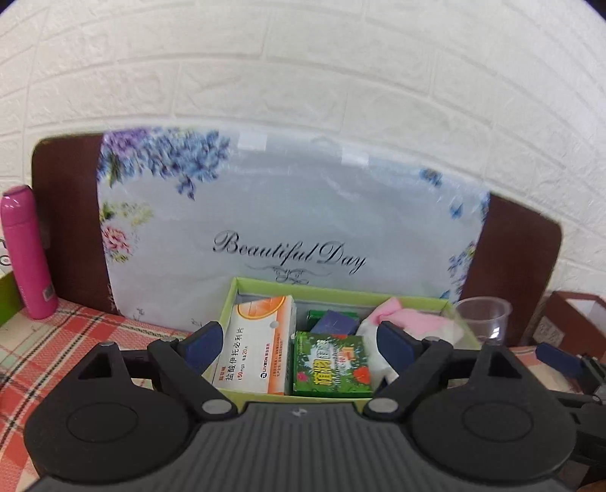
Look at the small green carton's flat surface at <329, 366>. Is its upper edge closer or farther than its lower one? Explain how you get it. Normal (right, down, forward): x=0.13, y=-0.84, z=-0.53
Result: Farther
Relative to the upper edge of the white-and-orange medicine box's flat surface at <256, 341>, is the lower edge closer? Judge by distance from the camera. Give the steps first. Normal (right, down, forward): x=-0.25, y=-0.82, z=-0.52
Result: Yes
